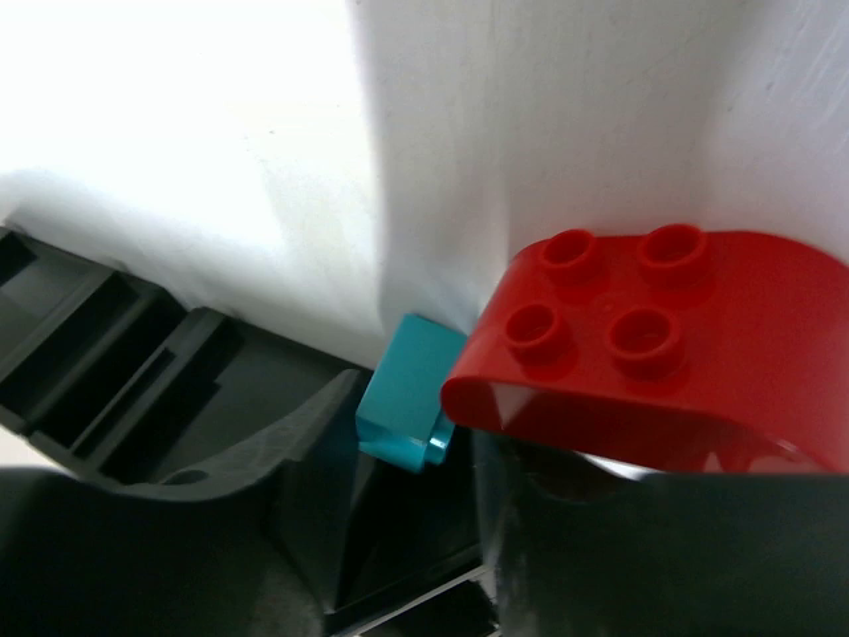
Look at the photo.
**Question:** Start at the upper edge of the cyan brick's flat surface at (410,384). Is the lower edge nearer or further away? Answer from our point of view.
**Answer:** nearer

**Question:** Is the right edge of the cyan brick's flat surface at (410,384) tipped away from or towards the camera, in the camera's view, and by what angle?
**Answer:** towards by 6 degrees

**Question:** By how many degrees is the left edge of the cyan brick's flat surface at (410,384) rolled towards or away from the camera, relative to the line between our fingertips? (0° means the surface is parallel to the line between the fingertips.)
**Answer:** away by 3 degrees

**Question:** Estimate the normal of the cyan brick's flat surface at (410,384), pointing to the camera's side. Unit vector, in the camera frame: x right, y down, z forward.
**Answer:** [-0.08, -0.45, -0.89]

